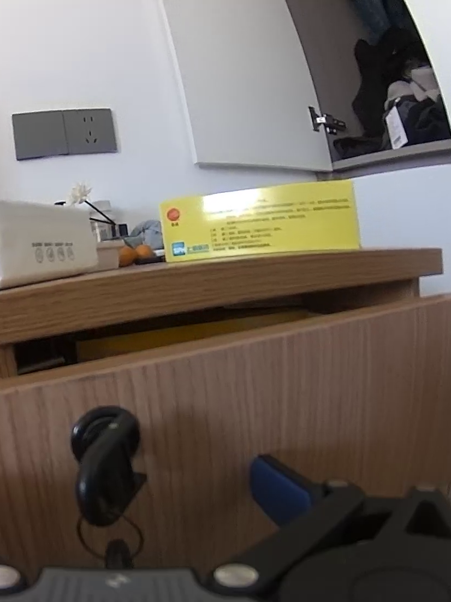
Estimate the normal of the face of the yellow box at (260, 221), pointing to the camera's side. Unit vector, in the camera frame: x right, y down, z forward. (-0.27, 0.14, -0.95)
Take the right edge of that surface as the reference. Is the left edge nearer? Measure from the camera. no
